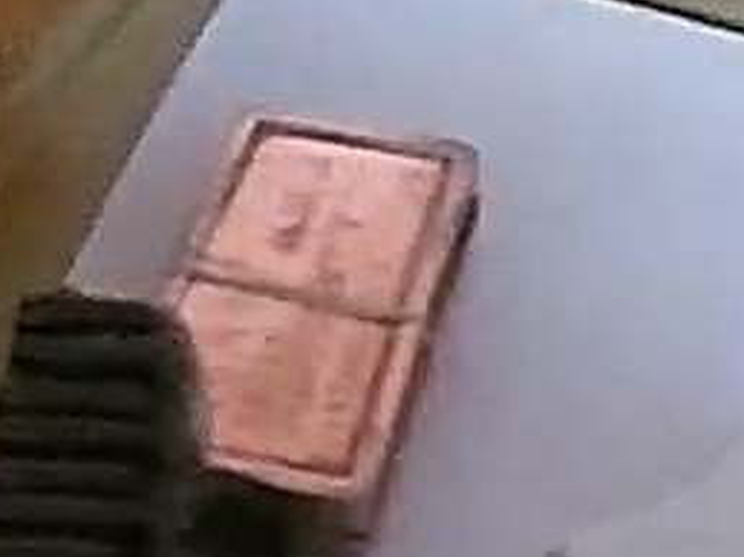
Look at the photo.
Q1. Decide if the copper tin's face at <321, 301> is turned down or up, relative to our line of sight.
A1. Up

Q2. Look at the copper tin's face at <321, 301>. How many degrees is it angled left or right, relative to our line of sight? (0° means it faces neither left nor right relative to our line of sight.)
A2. Left by 2°

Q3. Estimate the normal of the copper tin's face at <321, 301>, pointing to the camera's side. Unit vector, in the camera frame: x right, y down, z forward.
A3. [0.00, -0.68, -0.73]

